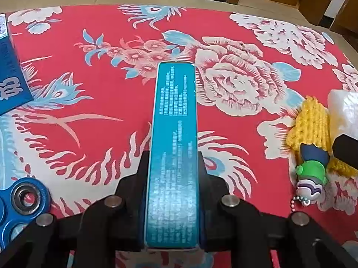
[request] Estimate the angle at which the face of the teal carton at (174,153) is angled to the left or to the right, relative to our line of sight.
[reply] Right by 2 deg.
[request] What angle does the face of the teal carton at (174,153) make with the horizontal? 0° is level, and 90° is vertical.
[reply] 9 deg.
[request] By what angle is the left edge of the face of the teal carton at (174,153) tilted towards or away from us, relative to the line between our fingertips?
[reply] Towards by 1 deg.
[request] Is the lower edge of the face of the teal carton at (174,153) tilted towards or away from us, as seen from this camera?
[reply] Towards.
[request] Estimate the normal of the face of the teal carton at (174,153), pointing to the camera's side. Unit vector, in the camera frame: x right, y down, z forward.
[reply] [0.05, -0.46, -0.89]
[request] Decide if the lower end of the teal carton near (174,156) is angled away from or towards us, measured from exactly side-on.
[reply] Towards.
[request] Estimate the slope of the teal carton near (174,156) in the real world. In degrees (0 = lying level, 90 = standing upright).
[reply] 4 deg.
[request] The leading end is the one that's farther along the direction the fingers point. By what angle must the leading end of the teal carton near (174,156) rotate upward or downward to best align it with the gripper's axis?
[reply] Turn it down by 39 deg.
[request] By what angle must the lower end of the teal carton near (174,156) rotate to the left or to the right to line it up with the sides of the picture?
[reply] Turn it right by 2 deg.
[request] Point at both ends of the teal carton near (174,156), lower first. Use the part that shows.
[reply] (169,249) and (177,62)
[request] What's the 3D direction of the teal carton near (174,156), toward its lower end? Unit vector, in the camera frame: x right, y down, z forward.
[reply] [-0.03, 0.89, -0.46]
